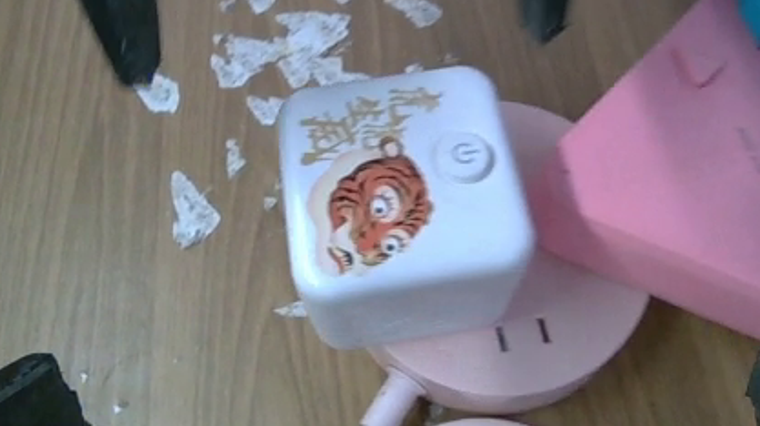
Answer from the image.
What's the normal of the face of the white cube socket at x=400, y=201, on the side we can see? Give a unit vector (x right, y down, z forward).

x=-0.03, y=-0.37, z=-0.93

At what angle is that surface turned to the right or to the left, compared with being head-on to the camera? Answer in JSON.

{"direction": "none", "degrees": 0}

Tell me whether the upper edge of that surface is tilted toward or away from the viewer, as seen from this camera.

away

